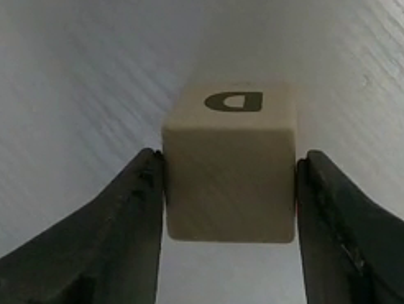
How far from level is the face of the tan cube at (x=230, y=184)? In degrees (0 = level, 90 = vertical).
3 degrees
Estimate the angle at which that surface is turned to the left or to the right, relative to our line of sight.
8 degrees left
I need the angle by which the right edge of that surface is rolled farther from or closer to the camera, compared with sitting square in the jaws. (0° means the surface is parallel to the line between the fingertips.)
7 degrees closer
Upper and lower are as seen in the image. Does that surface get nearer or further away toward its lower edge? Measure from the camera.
Further away
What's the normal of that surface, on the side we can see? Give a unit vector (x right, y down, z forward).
[-0.16, 0.43, -0.89]
